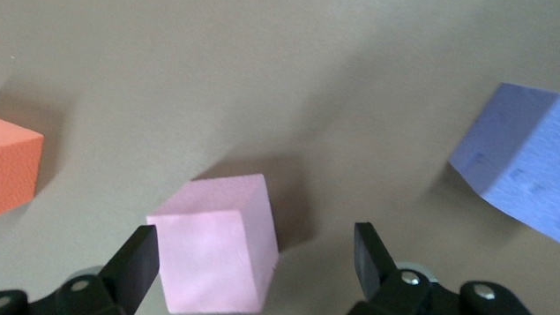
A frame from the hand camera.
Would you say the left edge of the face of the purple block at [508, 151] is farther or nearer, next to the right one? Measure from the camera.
farther
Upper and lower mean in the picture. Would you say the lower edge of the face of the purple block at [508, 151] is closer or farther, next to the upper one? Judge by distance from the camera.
closer
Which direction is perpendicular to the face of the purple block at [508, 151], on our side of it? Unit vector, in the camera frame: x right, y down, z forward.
[-0.85, -0.52, -0.10]
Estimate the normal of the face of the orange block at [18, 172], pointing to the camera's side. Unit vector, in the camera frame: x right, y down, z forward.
[0.95, 0.30, 0.00]
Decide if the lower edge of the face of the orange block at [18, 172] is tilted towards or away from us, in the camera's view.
away
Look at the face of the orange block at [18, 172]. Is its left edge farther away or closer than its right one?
closer
